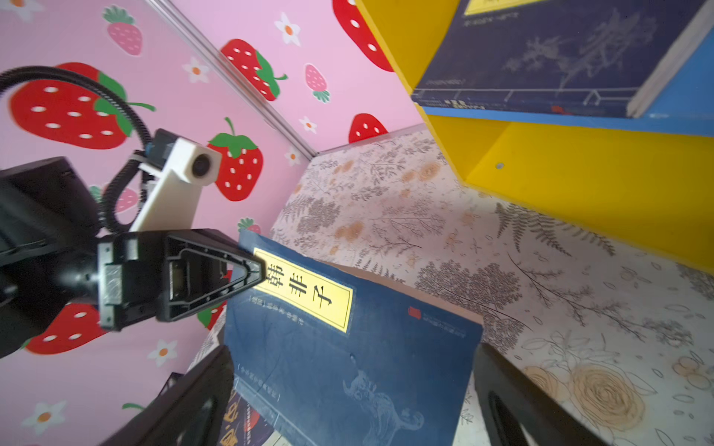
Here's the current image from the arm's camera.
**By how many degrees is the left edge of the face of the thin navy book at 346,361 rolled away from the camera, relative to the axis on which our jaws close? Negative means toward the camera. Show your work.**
Normal (right, down, forward): [-0.44, -0.02, -0.90]
Line between the fingertips: [1.00, 0.00, 0.02]
Result: 27

